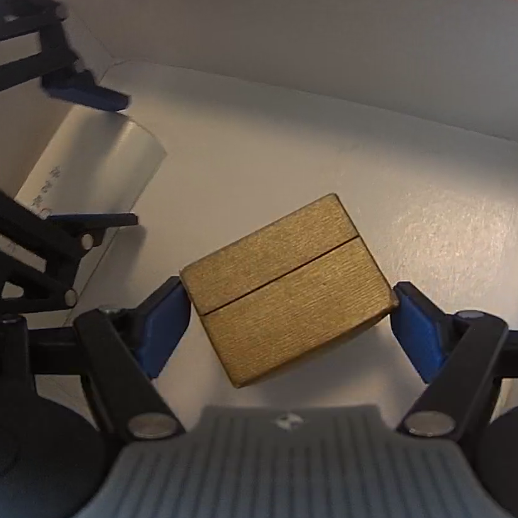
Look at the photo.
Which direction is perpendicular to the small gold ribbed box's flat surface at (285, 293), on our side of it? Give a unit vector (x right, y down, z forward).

x=-0.16, y=-0.22, z=-0.96

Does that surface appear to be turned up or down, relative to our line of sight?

Up.

